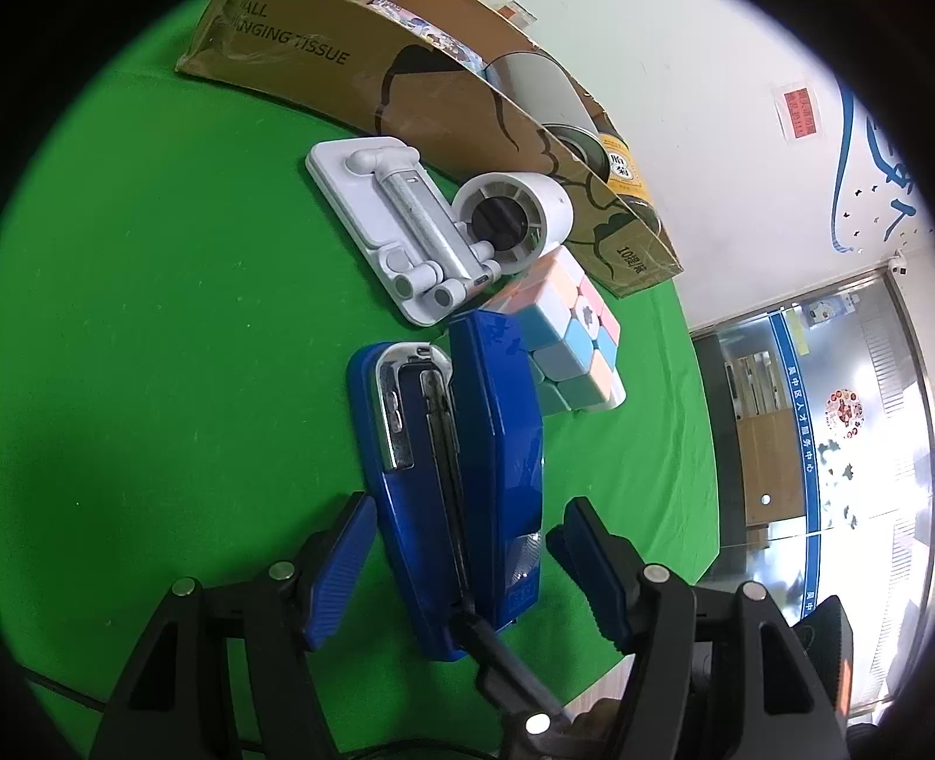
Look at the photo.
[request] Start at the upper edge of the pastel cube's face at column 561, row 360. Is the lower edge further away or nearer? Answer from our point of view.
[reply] Further away
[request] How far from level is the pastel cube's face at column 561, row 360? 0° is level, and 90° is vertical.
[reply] 81 deg
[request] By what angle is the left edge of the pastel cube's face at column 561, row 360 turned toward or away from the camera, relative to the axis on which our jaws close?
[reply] 14 deg away from the camera
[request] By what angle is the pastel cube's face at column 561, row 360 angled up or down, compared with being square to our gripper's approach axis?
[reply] 32 deg down
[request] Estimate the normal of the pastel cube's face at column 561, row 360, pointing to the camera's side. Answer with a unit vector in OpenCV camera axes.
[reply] [-0.24, 0.67, -0.70]
